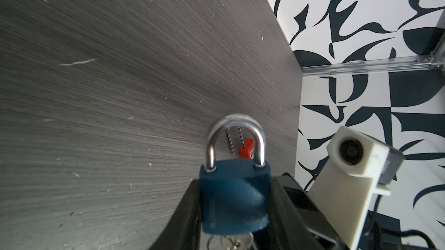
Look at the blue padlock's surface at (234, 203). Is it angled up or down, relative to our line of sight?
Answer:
down
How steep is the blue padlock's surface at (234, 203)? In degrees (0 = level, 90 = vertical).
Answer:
50 degrees
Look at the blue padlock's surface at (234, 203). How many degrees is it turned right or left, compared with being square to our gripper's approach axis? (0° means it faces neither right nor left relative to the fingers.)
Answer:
4 degrees right
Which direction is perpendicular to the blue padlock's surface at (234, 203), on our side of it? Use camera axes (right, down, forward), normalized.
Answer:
[0.02, 0.32, -0.95]
